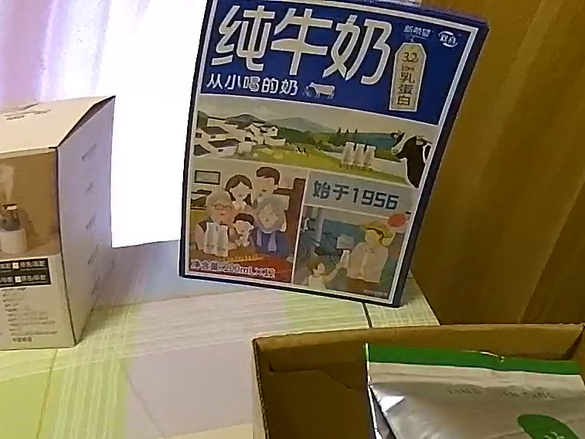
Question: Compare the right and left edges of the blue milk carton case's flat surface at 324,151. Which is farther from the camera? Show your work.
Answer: Normal (right, down, forward): [-0.22, 0.42, -0.88]
Result: Left.

